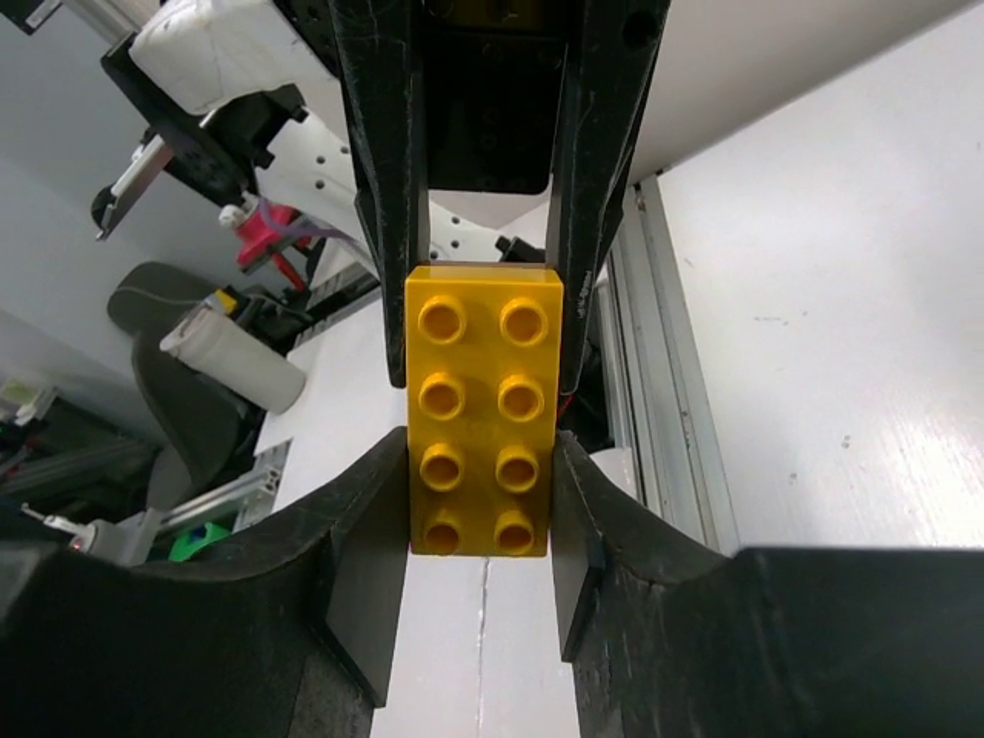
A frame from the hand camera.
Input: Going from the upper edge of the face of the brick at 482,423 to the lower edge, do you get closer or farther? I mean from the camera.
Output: farther
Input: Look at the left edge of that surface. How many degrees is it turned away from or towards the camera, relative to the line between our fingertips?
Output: 1 deg towards the camera
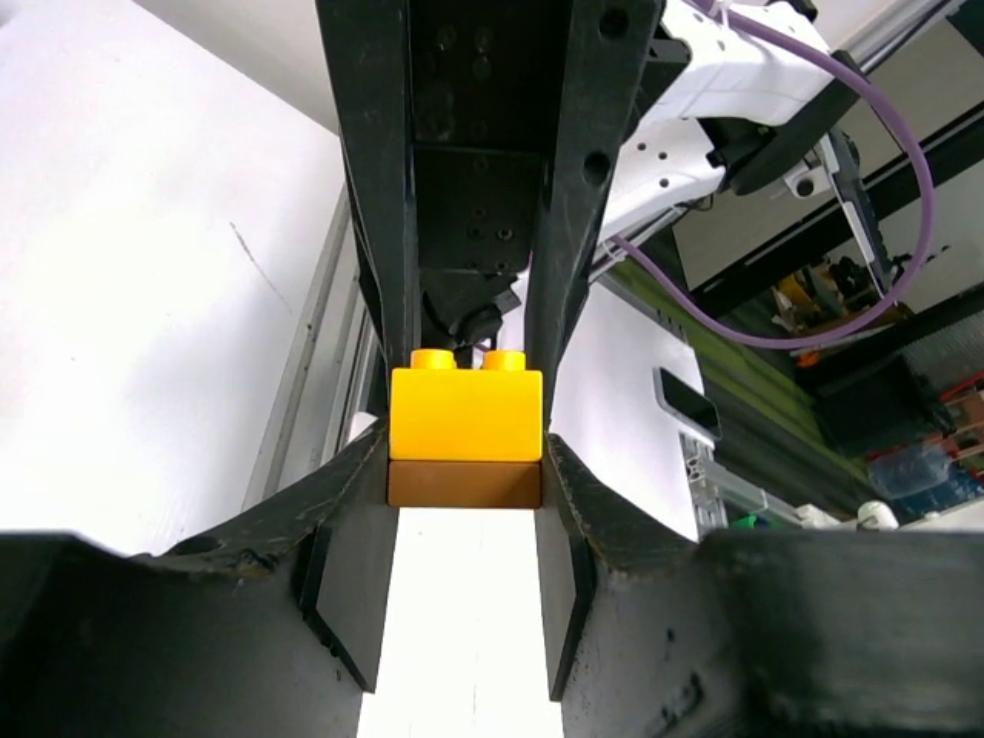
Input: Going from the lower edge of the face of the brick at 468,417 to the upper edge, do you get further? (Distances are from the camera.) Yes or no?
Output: yes
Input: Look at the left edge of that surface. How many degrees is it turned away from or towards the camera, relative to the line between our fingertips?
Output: 2 deg towards the camera
